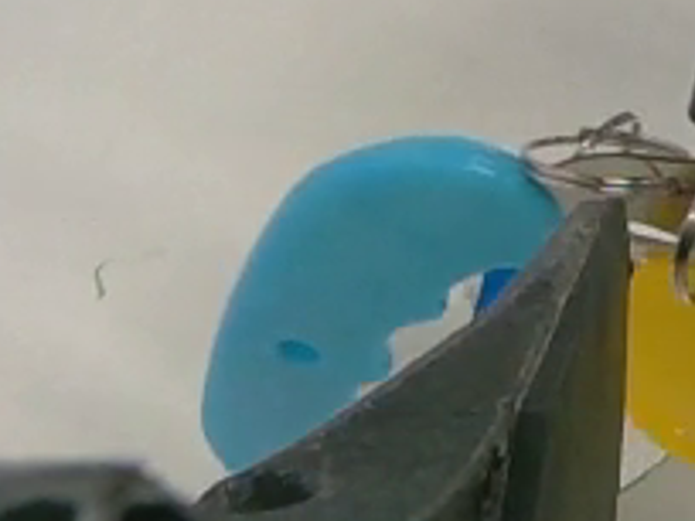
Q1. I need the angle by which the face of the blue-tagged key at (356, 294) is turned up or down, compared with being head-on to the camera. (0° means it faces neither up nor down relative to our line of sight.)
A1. down by 43°

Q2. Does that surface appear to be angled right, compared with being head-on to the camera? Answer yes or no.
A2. no

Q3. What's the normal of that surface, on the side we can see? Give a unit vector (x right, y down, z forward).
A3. (-0.28, 0.64, -0.72)

